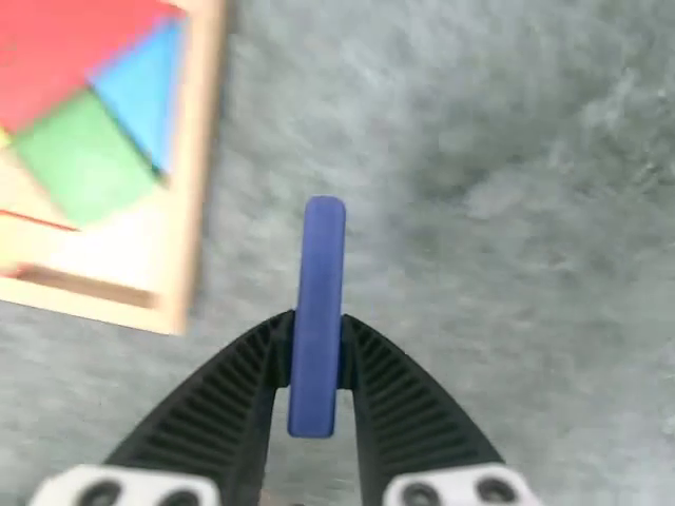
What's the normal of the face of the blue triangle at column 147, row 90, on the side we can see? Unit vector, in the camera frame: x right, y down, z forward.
(0.00, 0.37, -0.93)
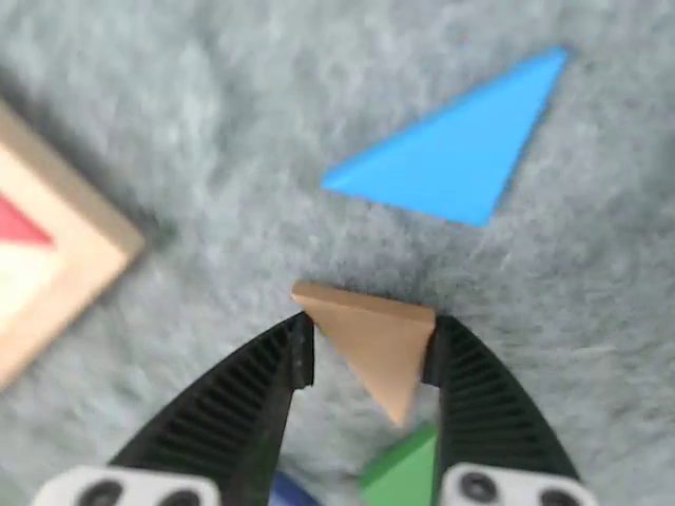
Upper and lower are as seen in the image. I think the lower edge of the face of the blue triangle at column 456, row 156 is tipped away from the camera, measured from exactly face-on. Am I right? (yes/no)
Yes.
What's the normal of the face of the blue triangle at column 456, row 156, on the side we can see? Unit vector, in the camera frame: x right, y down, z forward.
(-0.08, 0.49, -0.87)
